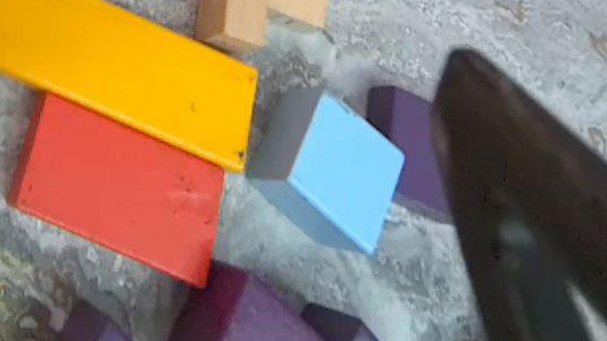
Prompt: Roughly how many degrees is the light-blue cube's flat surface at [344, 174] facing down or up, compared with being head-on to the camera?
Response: 2° up

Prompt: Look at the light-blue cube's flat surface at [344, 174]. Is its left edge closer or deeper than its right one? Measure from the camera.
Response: closer

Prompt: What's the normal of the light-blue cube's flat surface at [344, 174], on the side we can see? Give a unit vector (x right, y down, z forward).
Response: [0.47, -0.02, -0.88]

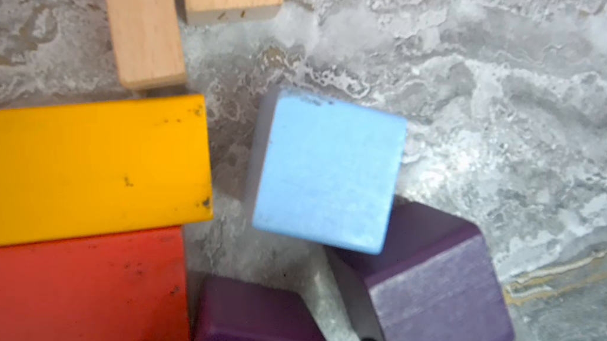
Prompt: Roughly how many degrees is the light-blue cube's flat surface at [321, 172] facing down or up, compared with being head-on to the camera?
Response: 7° down

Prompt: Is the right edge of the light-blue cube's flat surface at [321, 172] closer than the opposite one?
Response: no

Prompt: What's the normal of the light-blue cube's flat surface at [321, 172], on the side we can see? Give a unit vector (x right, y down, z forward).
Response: [0.25, 0.12, -0.96]

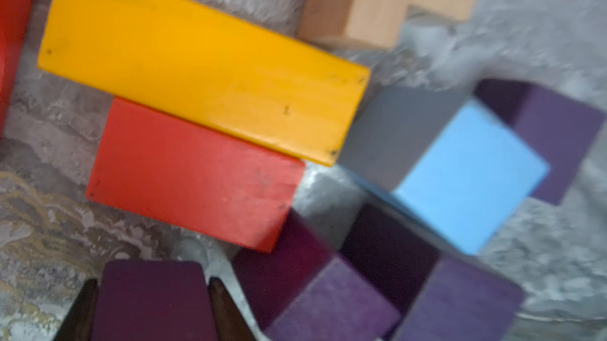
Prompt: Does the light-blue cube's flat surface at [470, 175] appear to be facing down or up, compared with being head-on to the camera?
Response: down

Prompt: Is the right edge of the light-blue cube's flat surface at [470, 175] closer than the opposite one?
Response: no

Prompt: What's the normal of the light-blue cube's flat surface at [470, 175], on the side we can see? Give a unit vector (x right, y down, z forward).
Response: [0.45, 0.32, -0.84]

